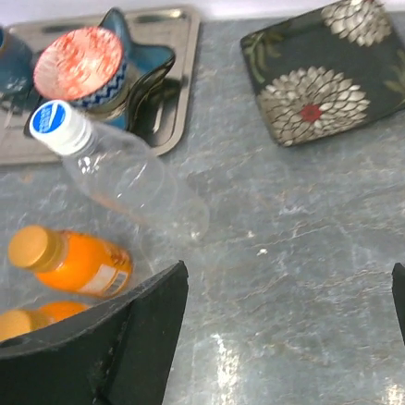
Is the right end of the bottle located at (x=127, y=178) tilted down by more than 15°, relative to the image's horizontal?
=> Yes.
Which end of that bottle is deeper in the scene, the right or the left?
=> The right end.
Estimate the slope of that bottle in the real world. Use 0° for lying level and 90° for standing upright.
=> 83°.
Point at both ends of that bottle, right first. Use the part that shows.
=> (x=203, y=232) and (x=34, y=112)
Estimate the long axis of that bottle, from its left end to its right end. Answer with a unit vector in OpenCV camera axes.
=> (0.46, 0.41, 0.79)
